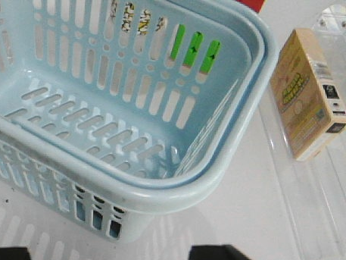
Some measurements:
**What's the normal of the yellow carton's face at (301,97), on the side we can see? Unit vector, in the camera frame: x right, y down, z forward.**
(-0.96, -0.05, -0.26)

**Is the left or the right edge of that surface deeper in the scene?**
The left edge.

